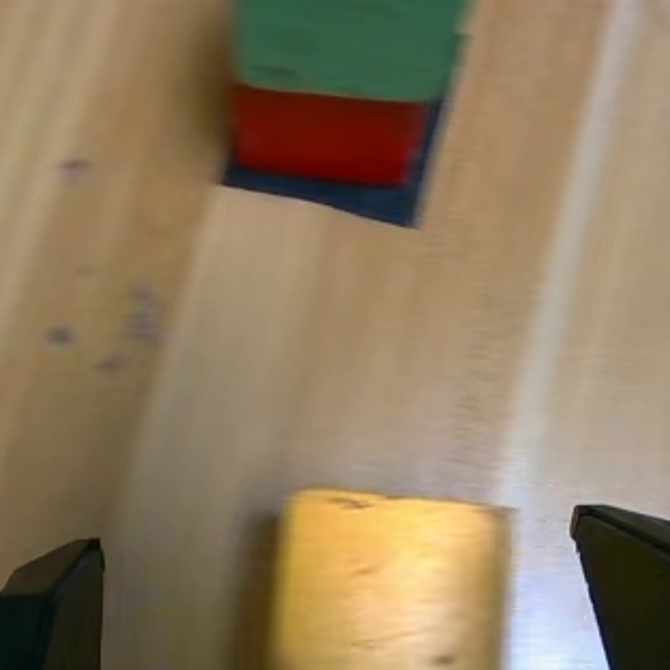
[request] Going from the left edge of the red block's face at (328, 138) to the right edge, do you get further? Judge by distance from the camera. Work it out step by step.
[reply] Normal (right, down, forward): x=-0.16, y=0.89, z=-0.42
Result: no
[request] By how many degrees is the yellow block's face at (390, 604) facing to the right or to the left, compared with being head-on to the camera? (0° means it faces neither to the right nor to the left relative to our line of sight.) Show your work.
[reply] Normal (right, down, forward): x=0.07, y=-0.39, z=-0.92
Result: to the right by 8 degrees
